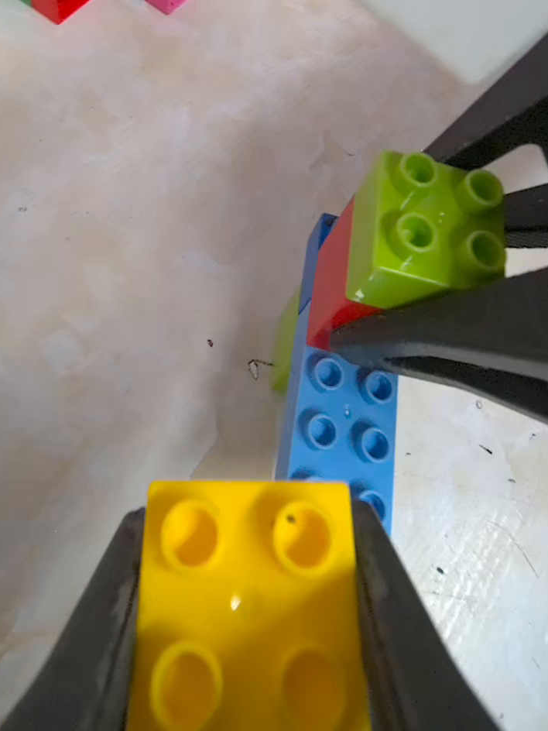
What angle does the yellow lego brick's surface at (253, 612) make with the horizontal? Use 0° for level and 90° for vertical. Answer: 9 degrees
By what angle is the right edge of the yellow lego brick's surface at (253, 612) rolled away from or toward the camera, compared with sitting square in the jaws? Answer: 3 degrees away
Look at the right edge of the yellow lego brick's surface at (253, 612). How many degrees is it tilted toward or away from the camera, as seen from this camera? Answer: 4 degrees away
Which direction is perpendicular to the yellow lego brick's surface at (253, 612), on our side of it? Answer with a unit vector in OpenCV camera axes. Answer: (0.11, -0.31, -0.94)
